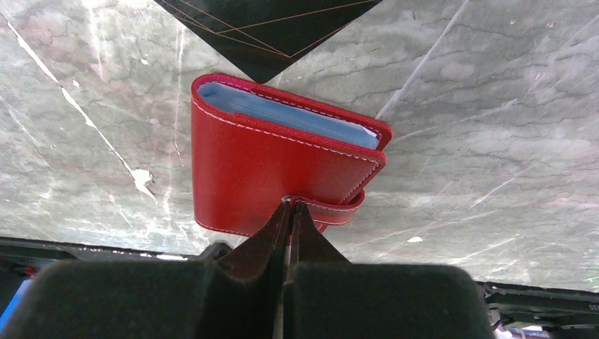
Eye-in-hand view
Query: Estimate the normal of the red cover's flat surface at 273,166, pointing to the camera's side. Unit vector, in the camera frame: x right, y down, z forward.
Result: x=-0.10, y=0.79, z=-0.60
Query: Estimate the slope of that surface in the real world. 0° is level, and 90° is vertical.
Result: 2°.
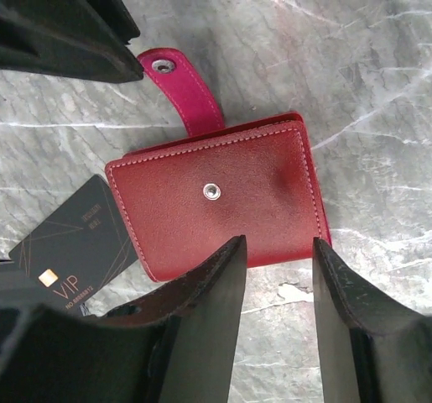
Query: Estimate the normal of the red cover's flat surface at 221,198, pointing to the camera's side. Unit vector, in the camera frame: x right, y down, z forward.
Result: x=-0.27, y=0.33, z=-0.90
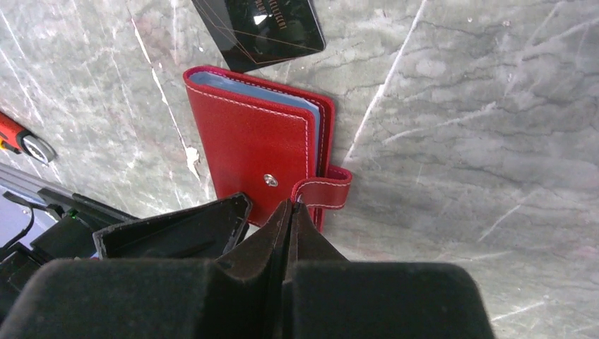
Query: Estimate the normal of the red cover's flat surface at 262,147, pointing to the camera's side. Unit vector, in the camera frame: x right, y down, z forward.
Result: x=-0.43, y=0.64, z=-0.63
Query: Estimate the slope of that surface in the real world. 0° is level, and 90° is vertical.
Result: 2°.
